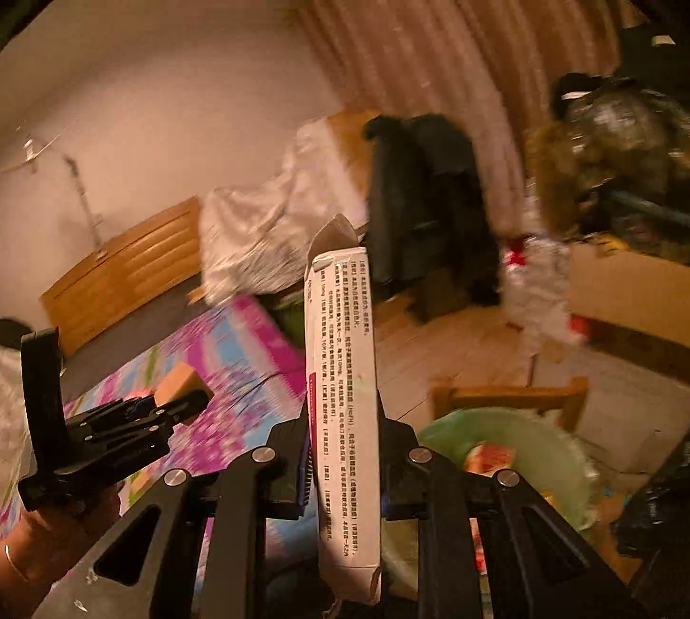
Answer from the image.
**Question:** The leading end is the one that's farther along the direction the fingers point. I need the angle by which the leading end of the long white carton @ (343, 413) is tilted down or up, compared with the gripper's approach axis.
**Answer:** up by 56 degrees

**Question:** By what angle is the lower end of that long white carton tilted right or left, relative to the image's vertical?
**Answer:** right by 2 degrees

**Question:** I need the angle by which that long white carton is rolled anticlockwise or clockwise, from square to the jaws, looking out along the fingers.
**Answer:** anticlockwise by 2 degrees

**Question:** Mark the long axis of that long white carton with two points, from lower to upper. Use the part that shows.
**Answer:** (350, 604) and (336, 216)

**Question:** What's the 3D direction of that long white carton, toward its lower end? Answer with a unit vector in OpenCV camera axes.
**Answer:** x=0.04, y=0.92, z=-0.38

